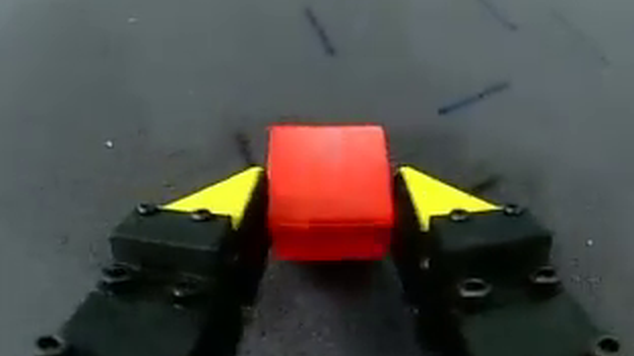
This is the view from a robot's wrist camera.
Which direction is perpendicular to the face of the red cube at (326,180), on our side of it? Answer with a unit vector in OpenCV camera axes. (0.00, -0.44, -0.90)
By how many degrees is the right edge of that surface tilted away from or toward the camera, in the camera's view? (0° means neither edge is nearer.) Away by 1 degree
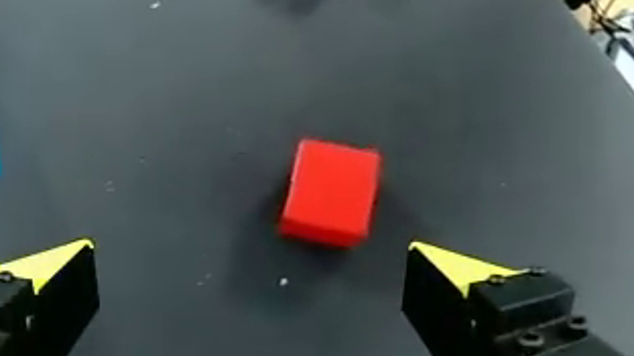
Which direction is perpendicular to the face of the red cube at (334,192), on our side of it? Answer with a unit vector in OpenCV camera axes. (0.10, -0.27, -0.96)
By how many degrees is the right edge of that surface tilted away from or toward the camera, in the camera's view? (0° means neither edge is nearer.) Away by 8 degrees
